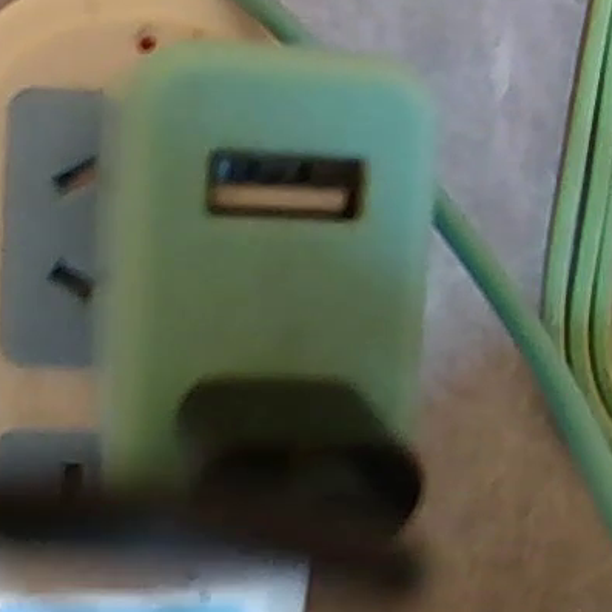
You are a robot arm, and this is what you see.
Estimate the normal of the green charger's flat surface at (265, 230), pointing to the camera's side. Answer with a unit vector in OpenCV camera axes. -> (0.19, 0.04, -0.98)
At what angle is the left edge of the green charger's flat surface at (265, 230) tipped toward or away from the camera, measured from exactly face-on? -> toward by 9°
